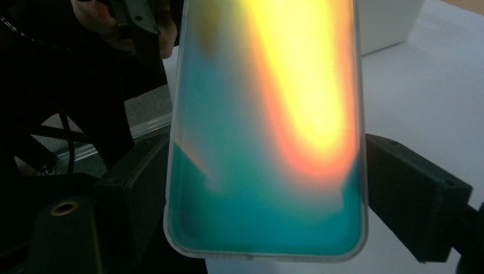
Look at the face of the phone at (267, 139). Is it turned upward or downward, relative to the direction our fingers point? up
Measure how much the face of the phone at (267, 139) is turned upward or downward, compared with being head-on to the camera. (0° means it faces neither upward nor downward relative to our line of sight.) 9 deg up
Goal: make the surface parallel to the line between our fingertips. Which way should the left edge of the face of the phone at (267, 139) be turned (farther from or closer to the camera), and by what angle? turn it 2 deg closer to the camera
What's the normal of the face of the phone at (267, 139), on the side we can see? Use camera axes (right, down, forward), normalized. (-0.03, -0.17, -0.99)
